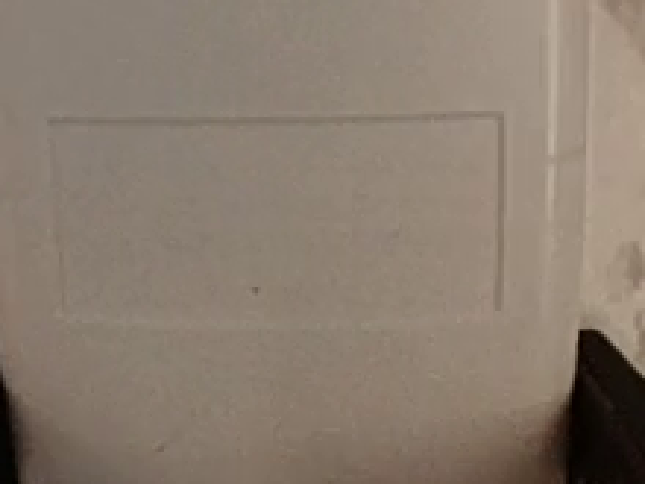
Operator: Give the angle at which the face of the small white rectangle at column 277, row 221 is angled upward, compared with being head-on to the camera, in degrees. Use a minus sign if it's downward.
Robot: -19
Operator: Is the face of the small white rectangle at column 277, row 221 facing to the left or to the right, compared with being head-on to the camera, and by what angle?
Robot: To the left by 3°.
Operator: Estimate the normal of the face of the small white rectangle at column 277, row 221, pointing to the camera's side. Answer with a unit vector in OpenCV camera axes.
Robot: x=-0.01, y=0.34, z=-0.94
